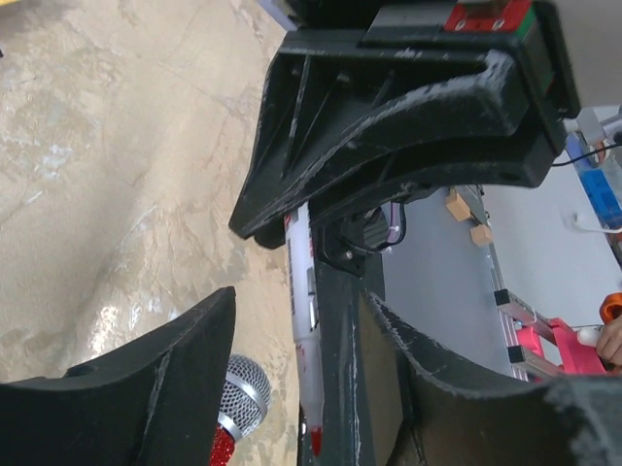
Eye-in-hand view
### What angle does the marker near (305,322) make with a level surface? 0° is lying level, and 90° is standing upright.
0 deg

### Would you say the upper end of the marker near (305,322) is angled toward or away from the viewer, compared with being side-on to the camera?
away

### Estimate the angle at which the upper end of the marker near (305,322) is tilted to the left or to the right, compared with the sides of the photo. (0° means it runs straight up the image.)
left by 5 deg

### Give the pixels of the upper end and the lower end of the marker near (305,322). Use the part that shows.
(295,204) and (317,455)

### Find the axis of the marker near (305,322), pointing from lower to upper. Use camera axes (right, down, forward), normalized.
(-0.09, -0.89, 0.44)

